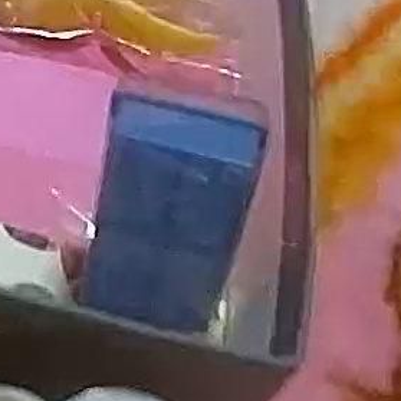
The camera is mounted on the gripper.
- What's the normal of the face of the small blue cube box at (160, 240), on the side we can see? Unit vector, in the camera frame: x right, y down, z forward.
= x=-0.09, y=0.51, z=-0.85
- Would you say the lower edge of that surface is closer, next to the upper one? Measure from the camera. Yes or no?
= no
